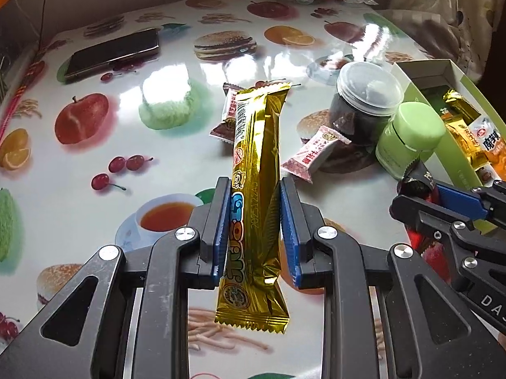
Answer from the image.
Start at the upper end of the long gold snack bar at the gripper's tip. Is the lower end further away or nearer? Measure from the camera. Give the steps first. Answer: Ends: lower (250, 331); upper (258, 81)
Axis, upper to lower (right, down, forward): [-0.03, 0.98, -0.19]
Result: Nearer
